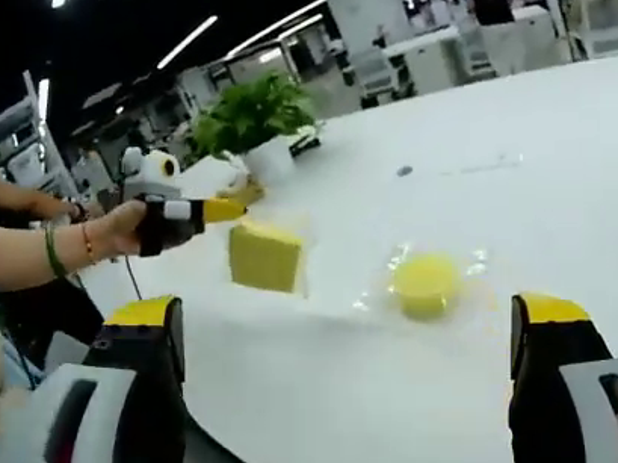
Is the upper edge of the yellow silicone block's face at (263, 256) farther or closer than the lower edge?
closer
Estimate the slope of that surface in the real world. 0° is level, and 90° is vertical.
67°
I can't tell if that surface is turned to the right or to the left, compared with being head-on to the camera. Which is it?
to the left
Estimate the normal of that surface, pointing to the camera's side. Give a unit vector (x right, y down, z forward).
[-0.17, 0.18, -0.97]
